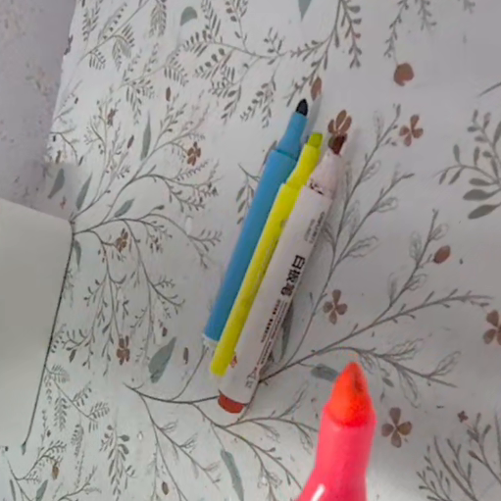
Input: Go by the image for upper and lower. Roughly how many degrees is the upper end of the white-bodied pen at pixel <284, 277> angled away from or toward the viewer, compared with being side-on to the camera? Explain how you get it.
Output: Ends: upper <342, 137>; lower <228, 411>
Axis, lower to upper (right, down, forward): [0.40, -0.91, -0.11]
Result: 8° toward.
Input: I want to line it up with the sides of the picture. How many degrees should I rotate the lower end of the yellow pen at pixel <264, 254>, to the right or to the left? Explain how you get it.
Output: Ends: lower <213, 374>; upper <317, 130>
Result: Turn it 23° right.
